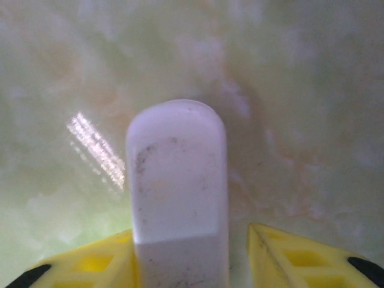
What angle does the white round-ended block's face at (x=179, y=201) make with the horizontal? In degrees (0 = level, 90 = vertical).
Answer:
8°.
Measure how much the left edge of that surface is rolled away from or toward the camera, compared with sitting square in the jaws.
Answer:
Toward the camera by 4°.
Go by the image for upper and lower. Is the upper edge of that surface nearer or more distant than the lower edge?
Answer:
Nearer.
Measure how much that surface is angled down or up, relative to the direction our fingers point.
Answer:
Up by 17°.
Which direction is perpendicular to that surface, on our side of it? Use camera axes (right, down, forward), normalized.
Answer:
x=0.06, y=0.13, z=-0.99
